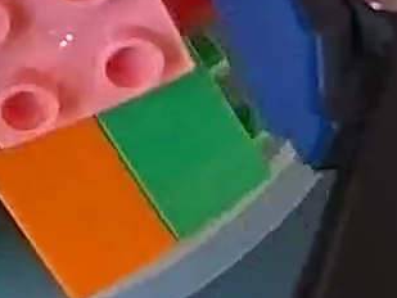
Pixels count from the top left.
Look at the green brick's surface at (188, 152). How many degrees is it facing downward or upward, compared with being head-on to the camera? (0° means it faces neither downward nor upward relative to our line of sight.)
down by 11°
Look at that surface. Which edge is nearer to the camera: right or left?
left
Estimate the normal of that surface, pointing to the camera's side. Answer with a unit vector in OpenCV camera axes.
x=0.36, y=0.17, z=-0.92
